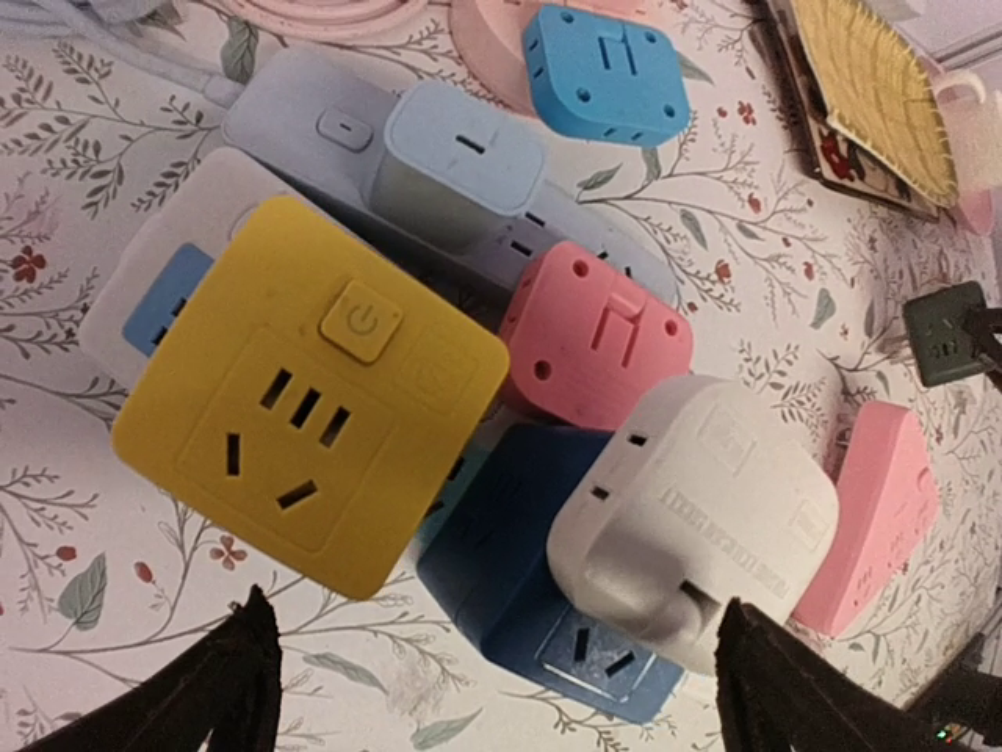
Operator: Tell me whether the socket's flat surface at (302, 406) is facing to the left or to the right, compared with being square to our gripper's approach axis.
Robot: Right
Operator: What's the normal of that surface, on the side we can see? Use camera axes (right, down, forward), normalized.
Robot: [0.35, -0.04, -0.94]
